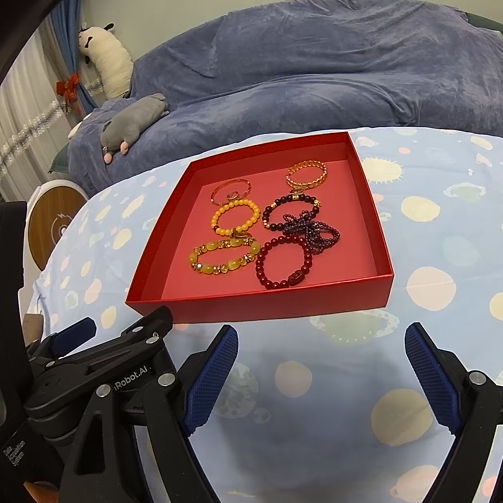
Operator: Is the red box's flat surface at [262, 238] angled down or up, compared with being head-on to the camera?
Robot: up
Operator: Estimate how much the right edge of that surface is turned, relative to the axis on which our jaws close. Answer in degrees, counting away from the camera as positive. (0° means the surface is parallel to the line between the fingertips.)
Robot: -7
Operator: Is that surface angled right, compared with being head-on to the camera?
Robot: no
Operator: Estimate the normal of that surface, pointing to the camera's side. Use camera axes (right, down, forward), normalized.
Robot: [-0.33, -0.62, -0.71]
